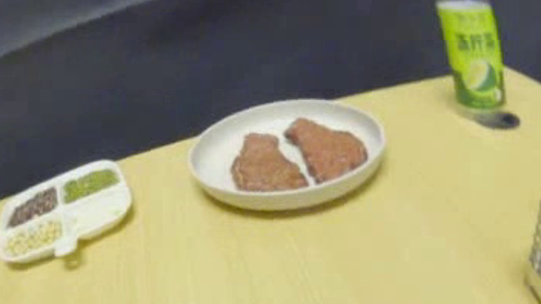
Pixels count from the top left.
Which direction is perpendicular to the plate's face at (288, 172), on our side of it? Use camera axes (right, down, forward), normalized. [-0.22, -0.83, -0.52]
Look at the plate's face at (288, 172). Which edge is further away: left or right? left
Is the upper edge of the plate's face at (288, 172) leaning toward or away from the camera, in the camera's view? away
